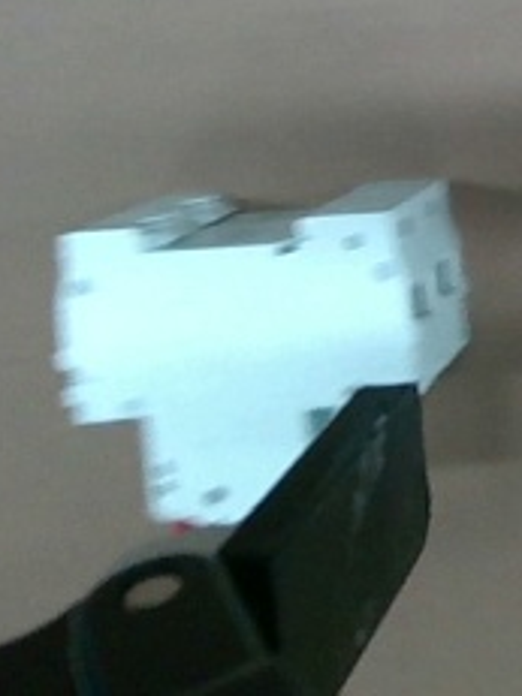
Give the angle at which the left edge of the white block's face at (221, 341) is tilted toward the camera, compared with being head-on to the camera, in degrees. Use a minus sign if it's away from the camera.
-28
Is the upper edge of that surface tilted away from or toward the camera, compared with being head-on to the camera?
Toward
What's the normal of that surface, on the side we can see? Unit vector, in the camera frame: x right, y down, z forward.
x=-0.42, y=0.32, z=-0.85
